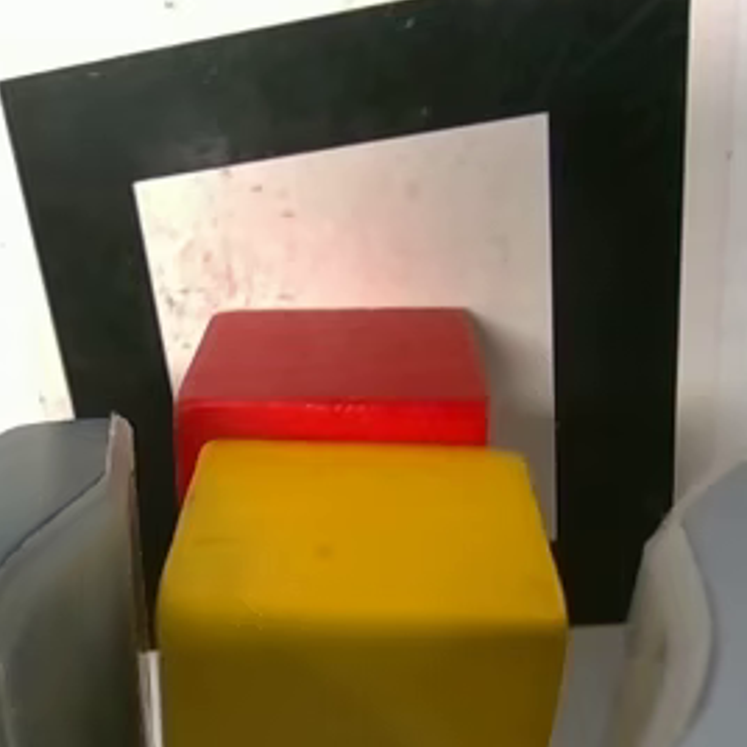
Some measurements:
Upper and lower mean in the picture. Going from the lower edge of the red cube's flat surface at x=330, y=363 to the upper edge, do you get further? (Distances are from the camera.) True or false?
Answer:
True.
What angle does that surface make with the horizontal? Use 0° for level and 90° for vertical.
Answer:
89°.
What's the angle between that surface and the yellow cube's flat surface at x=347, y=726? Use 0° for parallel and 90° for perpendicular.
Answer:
81°.
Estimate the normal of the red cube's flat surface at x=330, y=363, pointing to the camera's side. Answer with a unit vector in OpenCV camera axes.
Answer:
x=0.01, y=-0.93, z=-0.38
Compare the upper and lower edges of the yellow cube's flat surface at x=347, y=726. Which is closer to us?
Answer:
The upper edge.
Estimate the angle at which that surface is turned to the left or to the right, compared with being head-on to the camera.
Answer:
To the right by 4°.
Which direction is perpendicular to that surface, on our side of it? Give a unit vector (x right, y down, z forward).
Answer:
x=0.10, y=0.23, z=-0.97
